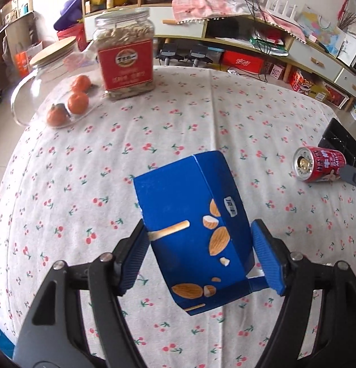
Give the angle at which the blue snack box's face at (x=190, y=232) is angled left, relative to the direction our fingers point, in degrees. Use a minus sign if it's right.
6
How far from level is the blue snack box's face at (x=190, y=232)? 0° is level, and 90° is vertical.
19°
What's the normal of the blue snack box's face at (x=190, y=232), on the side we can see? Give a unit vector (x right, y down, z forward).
[-0.20, -0.21, -0.96]
